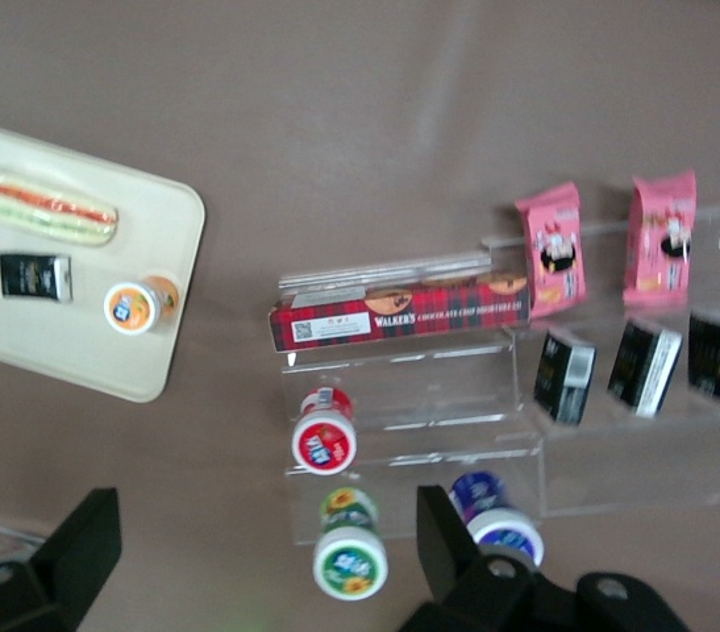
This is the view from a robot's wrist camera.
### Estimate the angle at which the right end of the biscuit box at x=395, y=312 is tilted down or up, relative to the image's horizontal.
7° up

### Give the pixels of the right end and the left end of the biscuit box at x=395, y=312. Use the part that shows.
x=529, y=295 and x=271, y=328

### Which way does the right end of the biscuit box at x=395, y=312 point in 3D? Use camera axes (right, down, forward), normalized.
(0.99, -0.13, -0.01)

